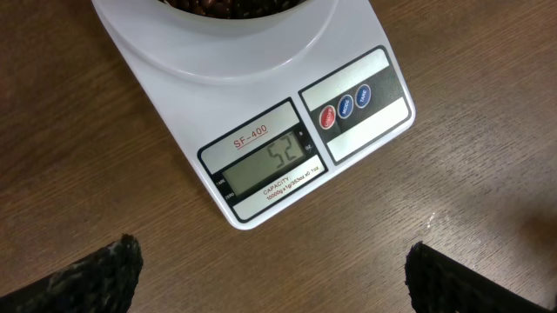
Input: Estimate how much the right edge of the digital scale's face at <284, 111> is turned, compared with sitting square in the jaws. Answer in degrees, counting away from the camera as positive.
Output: 13
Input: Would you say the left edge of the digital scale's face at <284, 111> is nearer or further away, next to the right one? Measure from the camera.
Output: Nearer.
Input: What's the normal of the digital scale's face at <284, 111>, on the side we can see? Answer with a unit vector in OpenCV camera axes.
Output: x=0.22, y=0.12, z=-0.97
